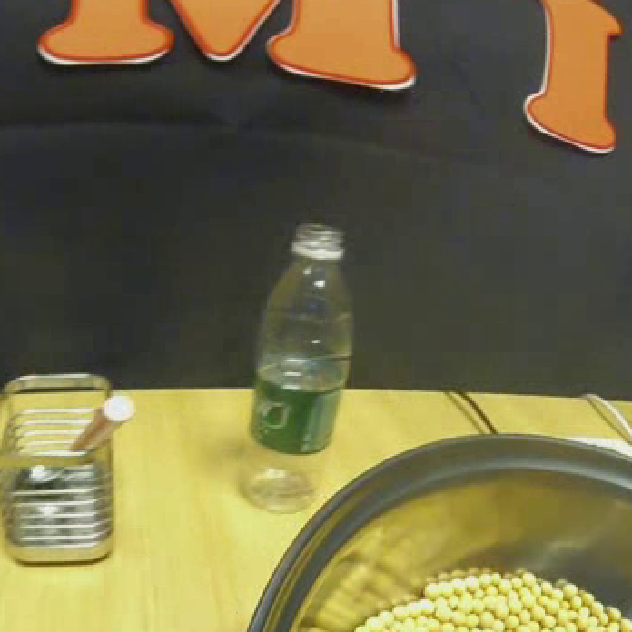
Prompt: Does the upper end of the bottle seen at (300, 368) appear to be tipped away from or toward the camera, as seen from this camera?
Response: Toward.

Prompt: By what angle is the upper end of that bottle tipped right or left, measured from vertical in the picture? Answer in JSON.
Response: {"direction": "right", "degrees": 9}

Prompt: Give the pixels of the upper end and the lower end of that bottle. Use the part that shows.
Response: (319, 224) and (274, 511)

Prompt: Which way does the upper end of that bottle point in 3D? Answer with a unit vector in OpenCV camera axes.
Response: x=0.14, y=-0.98, z=-0.16

